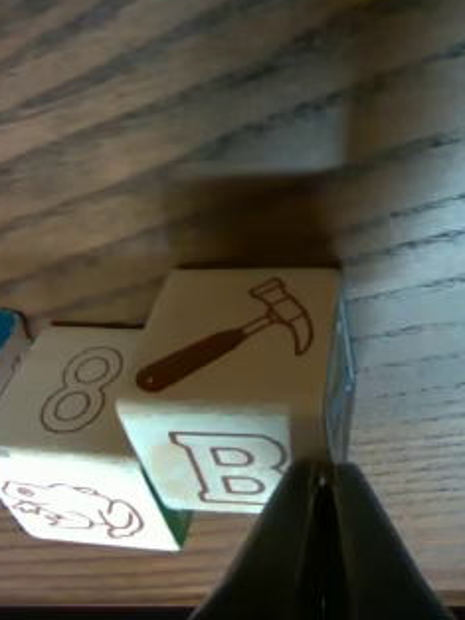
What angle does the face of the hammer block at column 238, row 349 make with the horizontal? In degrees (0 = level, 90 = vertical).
88°

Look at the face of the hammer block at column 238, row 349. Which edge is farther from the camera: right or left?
Left

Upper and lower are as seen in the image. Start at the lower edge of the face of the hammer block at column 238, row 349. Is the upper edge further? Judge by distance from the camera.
Yes

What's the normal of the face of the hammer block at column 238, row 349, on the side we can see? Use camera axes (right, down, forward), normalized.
[-0.17, -0.70, -0.69]

